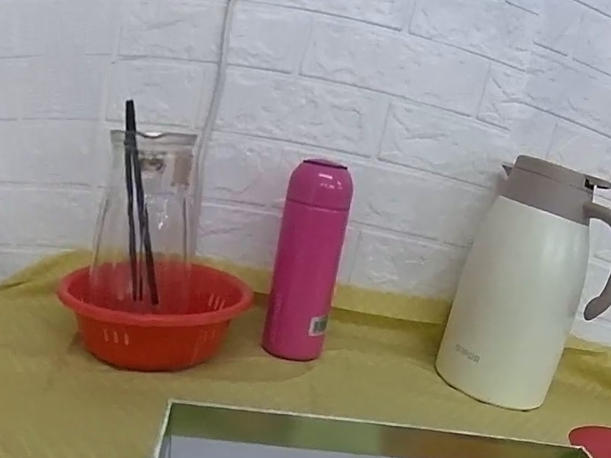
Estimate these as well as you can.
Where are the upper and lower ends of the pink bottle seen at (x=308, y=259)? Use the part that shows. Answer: (x=328, y=160) and (x=289, y=359)
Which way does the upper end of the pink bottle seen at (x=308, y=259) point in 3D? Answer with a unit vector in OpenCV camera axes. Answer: x=0.18, y=-0.97, z=-0.14
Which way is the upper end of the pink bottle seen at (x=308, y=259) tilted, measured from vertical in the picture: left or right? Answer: right
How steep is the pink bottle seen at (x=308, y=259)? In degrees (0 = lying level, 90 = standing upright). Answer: 87°
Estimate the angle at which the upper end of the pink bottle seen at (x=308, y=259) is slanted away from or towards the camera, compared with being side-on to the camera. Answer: towards by 11°
